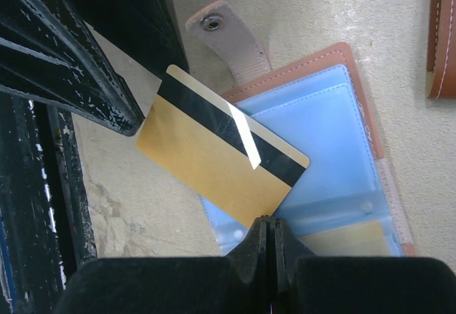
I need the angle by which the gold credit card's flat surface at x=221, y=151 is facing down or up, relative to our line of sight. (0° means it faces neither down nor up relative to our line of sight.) 13 degrees down
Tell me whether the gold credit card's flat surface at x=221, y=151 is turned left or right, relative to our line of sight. left
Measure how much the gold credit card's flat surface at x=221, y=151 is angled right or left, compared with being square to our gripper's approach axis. 16 degrees left
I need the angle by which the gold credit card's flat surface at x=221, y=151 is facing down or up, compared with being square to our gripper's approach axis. 28 degrees up
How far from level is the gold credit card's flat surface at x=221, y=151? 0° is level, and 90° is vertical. 10 degrees
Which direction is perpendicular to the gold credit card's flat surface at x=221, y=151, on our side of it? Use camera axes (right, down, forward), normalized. x=-0.38, y=0.23, z=-0.90
